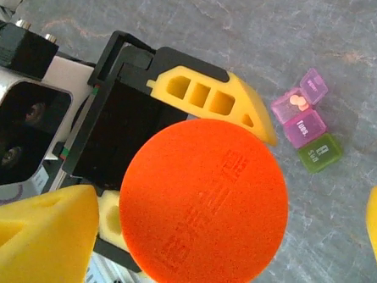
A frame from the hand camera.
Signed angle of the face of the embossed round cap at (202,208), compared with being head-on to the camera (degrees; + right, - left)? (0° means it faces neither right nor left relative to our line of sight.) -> -4
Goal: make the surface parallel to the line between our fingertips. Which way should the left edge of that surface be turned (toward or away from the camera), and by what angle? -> Turn it away from the camera by 1 deg
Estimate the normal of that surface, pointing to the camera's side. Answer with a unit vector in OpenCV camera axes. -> (-0.12, 0.01, -0.99)
